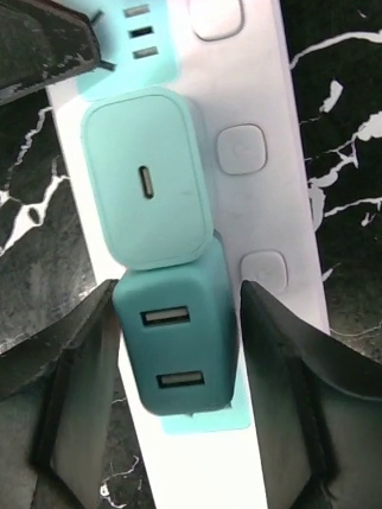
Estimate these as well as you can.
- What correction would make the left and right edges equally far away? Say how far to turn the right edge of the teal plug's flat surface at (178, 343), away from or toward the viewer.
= Turn it 6 degrees away from the viewer.
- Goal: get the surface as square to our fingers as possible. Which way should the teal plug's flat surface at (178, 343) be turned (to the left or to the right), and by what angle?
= Turn it 6 degrees right.
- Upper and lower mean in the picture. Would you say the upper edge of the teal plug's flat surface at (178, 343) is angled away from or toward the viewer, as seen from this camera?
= Toward.
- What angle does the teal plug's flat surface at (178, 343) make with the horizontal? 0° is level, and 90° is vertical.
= 4 degrees.
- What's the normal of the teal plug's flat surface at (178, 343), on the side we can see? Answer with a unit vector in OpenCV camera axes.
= x=-0.07, y=0.29, z=-0.96
